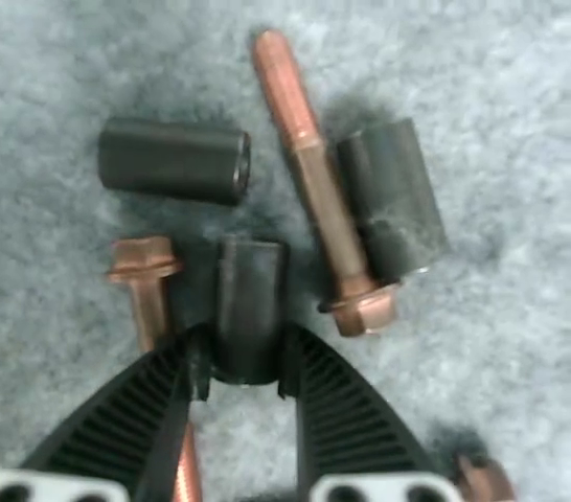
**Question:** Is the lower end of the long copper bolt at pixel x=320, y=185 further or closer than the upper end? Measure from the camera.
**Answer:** Closer.

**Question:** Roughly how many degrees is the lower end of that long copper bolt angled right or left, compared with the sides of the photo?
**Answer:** 20° right.

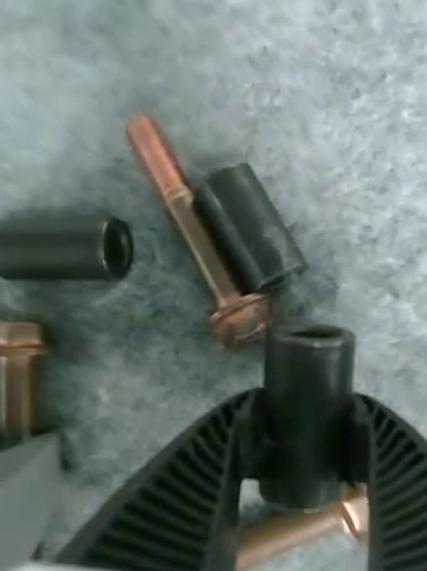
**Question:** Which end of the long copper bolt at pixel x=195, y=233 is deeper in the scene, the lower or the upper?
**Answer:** The upper end.

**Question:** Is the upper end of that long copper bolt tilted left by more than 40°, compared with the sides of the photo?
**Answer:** No.

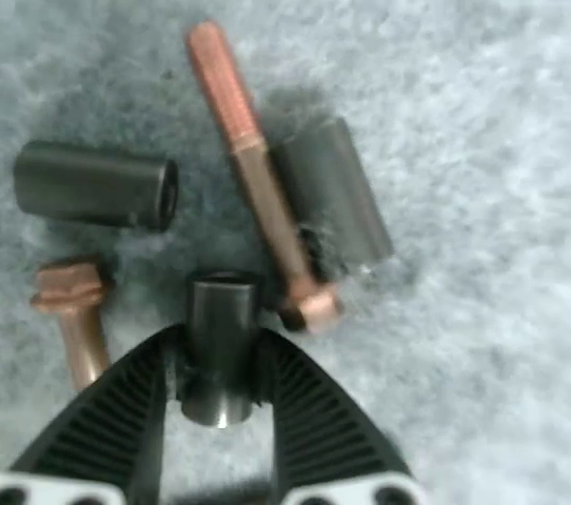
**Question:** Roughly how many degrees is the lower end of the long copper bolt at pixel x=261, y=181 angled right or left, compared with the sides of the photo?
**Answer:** 22° right.

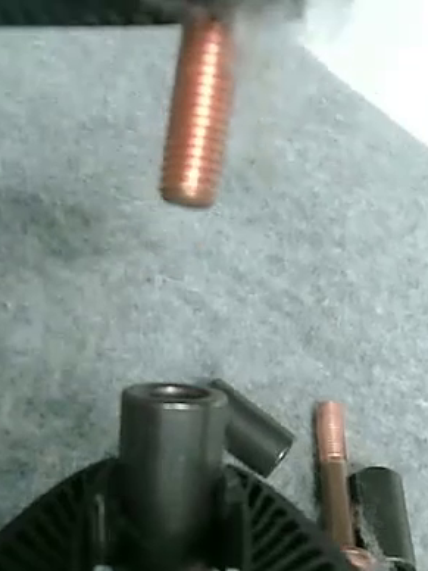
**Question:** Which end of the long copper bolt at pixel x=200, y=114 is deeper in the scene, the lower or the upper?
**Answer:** The upper end.

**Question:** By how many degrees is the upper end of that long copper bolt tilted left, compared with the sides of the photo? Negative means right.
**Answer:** -6

